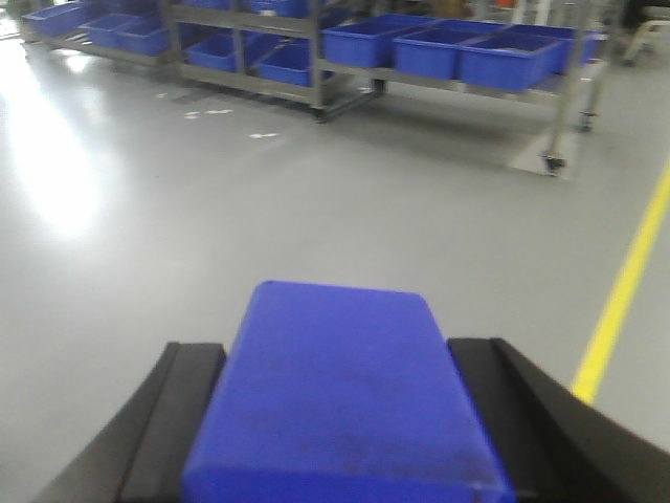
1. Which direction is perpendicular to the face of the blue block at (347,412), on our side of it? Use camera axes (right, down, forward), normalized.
[0.03, -0.93, -0.38]
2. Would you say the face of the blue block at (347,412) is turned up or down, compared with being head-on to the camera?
Up
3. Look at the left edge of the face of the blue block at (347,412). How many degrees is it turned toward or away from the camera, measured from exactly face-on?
3° toward the camera
